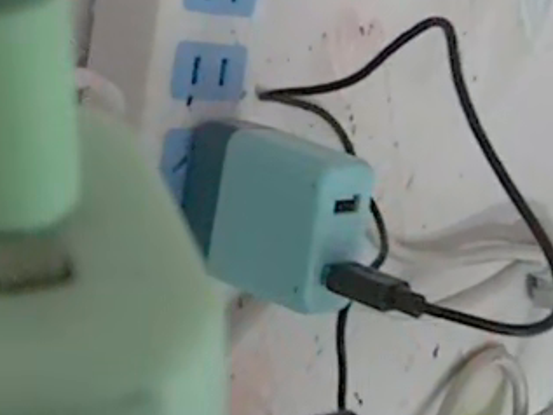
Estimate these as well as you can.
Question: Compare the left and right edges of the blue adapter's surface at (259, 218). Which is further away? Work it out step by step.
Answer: Normal (right, down, forward): x=-0.56, y=0.06, z=-0.82
Result: left

